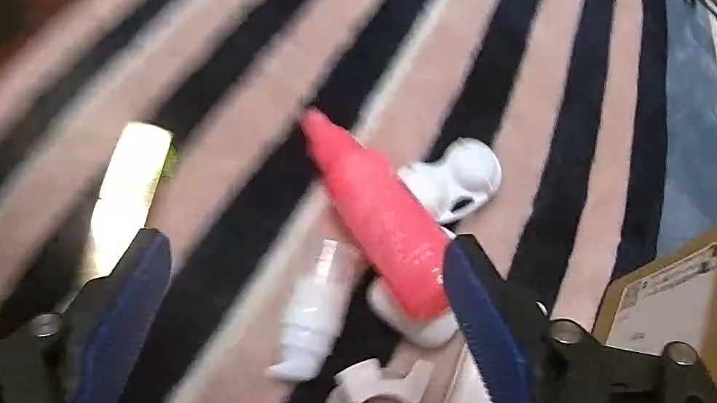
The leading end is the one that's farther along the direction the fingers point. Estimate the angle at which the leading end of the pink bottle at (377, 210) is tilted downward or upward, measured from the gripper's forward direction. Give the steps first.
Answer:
Ends: upper (310, 107); lower (443, 313)
Axis, lower to upper (right, down, forward): (-0.46, -0.73, 0.52)
Fingers: (-0.12, -0.42, 0.90)
Result: 27 degrees up
